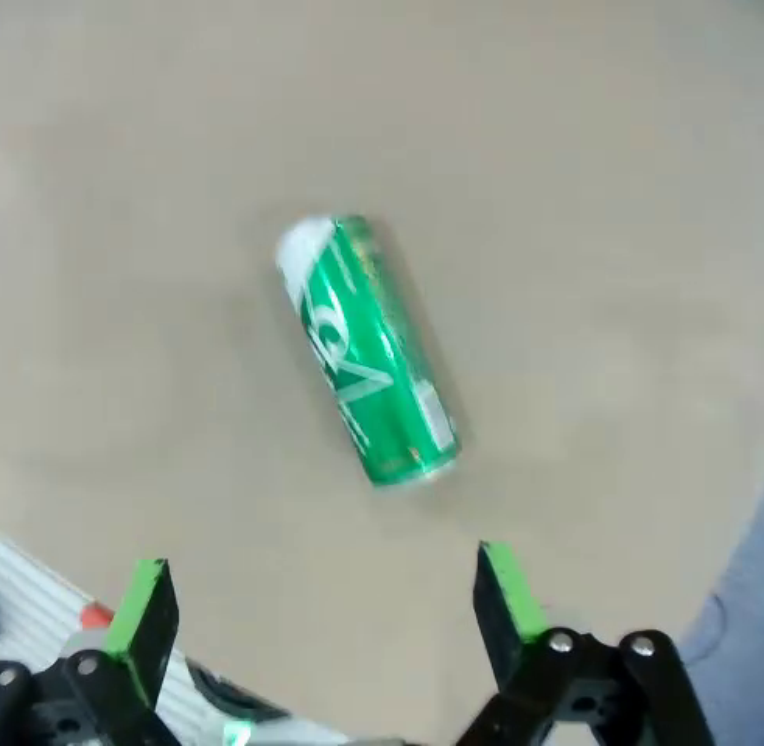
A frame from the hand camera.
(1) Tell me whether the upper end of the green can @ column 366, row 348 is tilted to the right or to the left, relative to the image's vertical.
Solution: To the left
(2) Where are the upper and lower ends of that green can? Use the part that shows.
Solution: column 309, row 217 and column 419, row 480
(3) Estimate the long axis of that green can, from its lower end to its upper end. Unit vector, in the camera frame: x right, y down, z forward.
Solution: [-0.38, -0.92, -0.03]
